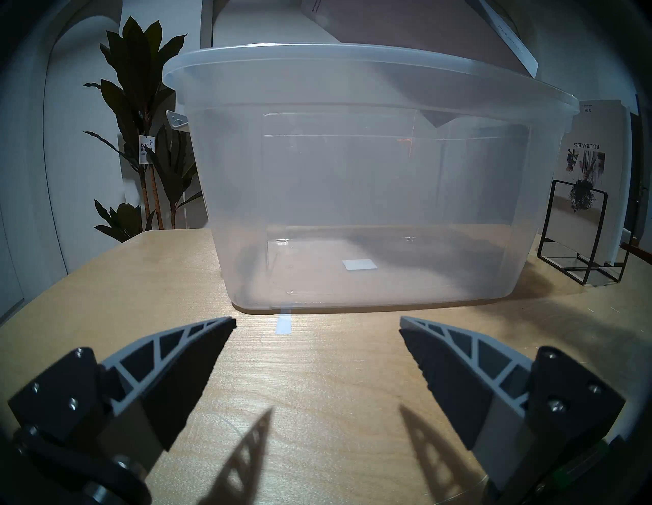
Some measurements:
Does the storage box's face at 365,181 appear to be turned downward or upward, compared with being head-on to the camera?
down

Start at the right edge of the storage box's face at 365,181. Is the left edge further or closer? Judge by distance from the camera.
closer

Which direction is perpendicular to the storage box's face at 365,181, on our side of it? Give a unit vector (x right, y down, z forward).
x=0.08, y=0.47, z=-0.88

